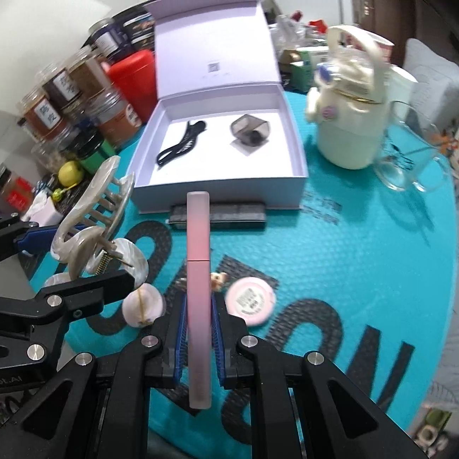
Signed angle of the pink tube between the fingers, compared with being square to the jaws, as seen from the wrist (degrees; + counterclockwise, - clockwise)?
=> 1
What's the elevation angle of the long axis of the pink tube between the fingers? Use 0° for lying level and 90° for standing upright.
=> 14°
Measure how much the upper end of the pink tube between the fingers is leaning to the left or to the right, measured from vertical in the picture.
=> 1° left
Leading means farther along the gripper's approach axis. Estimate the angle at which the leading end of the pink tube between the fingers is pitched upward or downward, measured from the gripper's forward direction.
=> 66° up
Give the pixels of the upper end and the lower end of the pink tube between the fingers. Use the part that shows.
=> (197, 191) and (200, 409)
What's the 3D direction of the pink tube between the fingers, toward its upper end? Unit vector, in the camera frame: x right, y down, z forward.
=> [-0.04, -0.98, 0.22]
